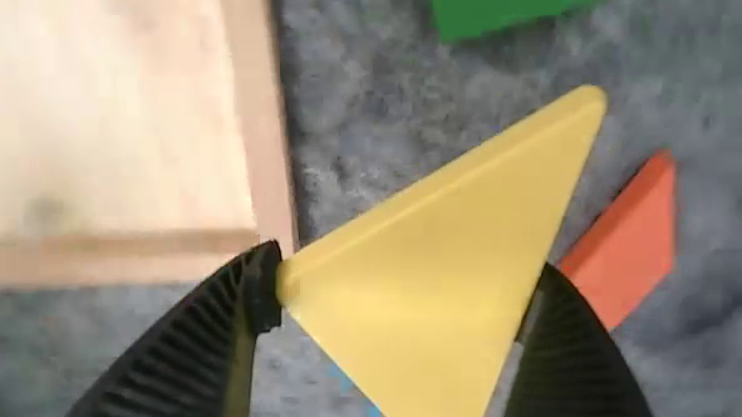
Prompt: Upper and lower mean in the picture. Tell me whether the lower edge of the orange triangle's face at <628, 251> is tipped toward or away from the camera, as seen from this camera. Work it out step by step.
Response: Normal (right, down, forward): [0.07, 0.54, -0.84]
Result: Away from the camera

